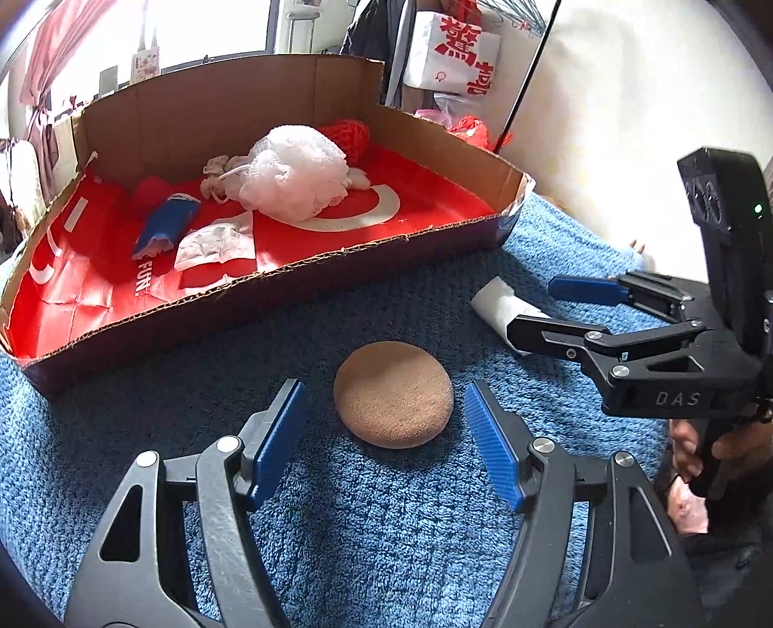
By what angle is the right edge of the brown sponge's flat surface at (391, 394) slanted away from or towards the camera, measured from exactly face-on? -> 8 degrees away from the camera
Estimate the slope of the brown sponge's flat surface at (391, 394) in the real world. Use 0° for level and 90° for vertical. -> 3 degrees
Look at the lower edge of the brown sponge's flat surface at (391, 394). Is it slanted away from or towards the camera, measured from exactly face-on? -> Towards the camera
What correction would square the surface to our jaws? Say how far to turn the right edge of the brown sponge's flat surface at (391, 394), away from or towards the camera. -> Turn it 5 degrees towards the camera
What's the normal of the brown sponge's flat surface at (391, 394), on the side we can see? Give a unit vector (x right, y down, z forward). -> x=0.10, y=-0.68, z=-0.72
